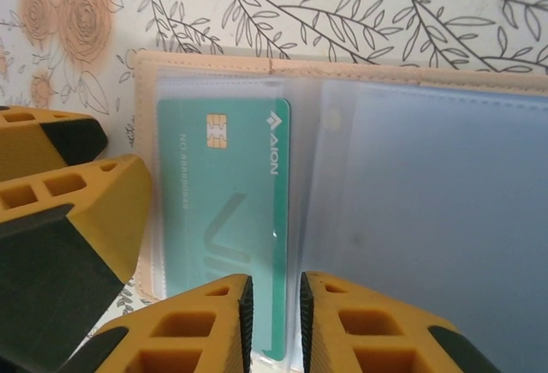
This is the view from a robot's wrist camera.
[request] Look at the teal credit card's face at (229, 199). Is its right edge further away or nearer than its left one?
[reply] nearer
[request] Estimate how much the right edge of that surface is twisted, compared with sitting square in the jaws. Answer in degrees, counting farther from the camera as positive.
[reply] -31
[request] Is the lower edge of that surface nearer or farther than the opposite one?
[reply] farther
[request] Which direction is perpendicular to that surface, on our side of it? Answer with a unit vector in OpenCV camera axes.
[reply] [-0.51, 0.18, -0.84]
